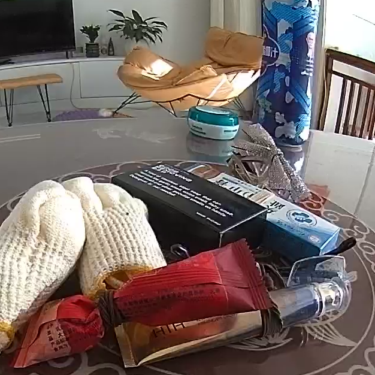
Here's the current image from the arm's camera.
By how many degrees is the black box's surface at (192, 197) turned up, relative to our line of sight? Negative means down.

64

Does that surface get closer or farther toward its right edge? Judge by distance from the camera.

Farther

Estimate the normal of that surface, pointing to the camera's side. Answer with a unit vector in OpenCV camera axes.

[0.10, -0.91, -0.40]

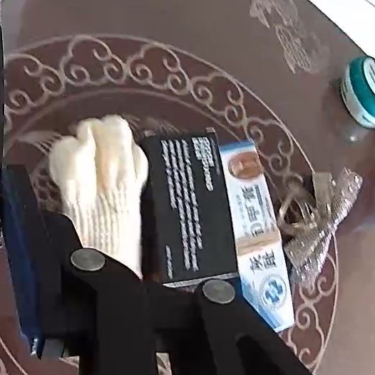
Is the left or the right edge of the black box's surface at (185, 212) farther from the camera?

Right

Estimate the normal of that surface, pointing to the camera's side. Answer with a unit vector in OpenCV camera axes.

[0.43, -0.32, -0.84]

